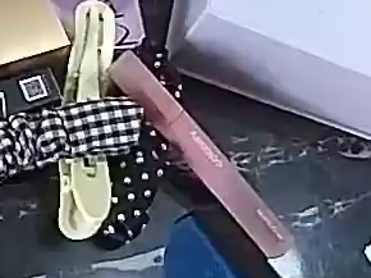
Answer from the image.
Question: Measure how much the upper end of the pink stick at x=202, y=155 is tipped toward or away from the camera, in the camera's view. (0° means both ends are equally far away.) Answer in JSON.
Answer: {"direction": "toward", "degrees": 16}

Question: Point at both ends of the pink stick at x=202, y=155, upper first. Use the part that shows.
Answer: x=115, y=58 and x=286, y=253

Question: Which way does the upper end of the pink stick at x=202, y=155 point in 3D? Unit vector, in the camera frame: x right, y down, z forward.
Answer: (-0.66, -0.72, -0.24)

